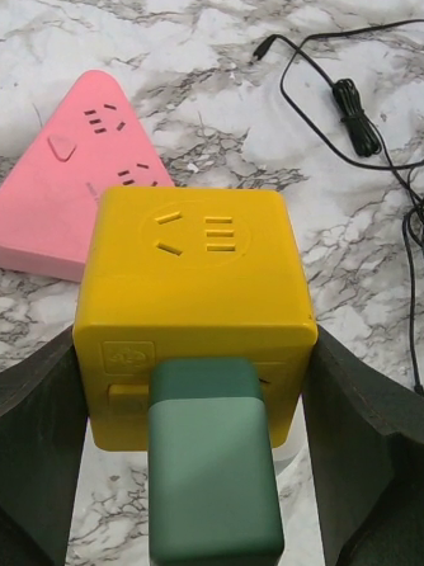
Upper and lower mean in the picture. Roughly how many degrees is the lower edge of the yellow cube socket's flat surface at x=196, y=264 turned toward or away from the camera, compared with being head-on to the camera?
47 deg toward
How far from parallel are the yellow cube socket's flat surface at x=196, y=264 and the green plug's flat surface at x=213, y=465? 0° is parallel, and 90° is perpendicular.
2 deg
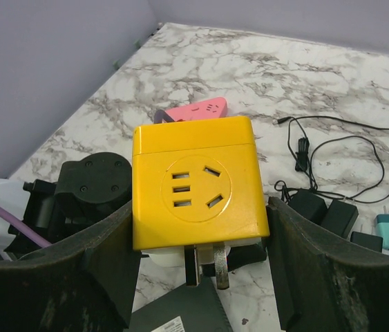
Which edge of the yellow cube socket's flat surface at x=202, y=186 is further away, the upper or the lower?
upper
